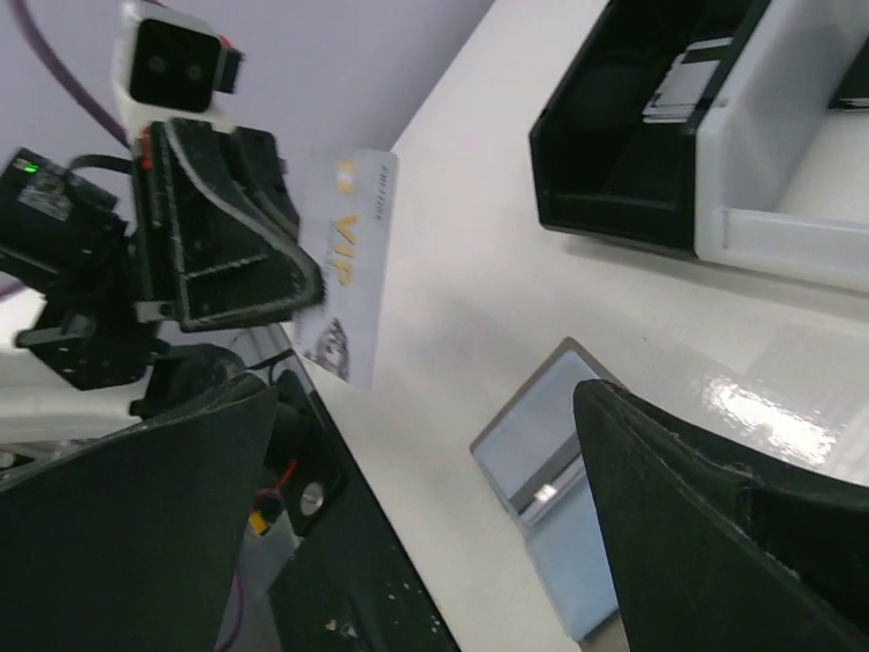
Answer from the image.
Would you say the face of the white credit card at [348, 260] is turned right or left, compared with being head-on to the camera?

left

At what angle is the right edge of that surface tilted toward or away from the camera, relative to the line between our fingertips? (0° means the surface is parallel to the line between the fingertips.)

44° toward

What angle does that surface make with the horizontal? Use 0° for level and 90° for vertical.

30°

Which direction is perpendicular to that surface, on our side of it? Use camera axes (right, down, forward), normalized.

[-0.69, 0.07, -0.72]

